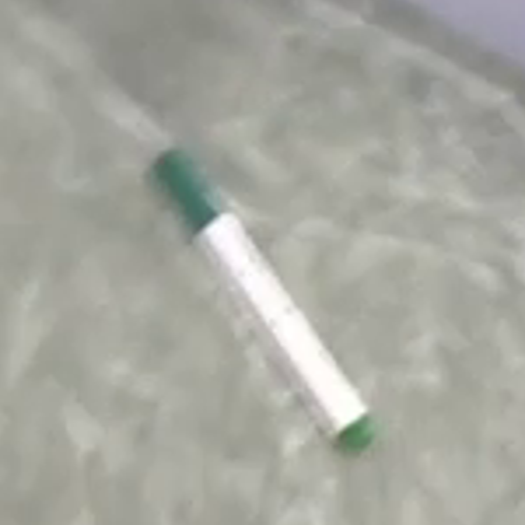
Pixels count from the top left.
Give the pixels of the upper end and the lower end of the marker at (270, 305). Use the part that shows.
(164, 153) and (367, 445)
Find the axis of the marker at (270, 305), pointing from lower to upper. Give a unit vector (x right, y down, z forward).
(-0.48, -0.76, 0.44)
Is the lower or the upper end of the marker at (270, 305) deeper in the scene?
upper
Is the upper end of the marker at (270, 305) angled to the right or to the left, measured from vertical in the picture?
left
